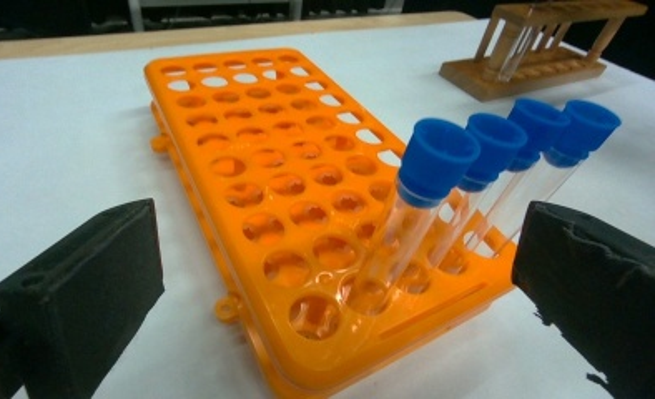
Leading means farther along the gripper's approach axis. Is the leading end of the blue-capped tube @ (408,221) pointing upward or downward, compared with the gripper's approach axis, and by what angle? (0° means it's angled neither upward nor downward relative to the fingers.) Down by 56°.
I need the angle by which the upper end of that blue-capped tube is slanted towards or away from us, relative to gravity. Towards by 10°.
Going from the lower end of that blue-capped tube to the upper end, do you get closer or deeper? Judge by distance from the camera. Closer.
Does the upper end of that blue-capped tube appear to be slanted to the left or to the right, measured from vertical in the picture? Right.
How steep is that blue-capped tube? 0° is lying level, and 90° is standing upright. 80°.
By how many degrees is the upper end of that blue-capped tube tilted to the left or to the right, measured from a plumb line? Left by 1°.
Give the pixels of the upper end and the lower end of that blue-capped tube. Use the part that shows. (451,123) and (366,316)
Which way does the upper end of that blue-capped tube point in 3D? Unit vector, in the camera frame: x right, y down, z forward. x=0.08, y=-0.62, z=-0.78
